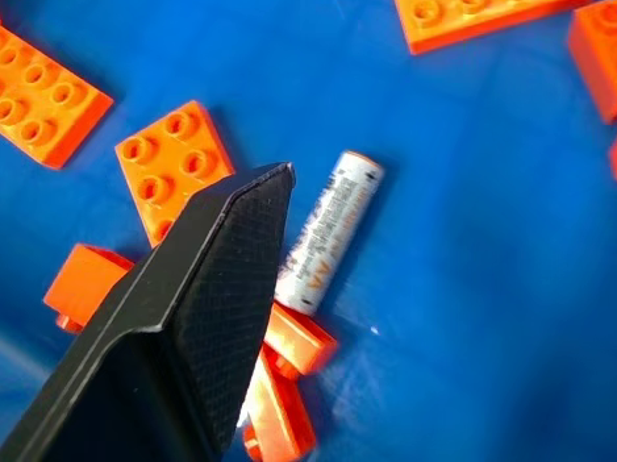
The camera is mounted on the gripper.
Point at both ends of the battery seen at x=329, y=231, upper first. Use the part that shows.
x=366, y=157 and x=290, y=308

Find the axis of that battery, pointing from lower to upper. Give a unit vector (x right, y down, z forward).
(0.45, -0.89, 0.01)

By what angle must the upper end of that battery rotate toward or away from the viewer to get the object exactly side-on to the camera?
Turn it toward the viewer by 1°.

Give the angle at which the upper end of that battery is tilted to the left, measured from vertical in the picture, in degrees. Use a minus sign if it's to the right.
-27

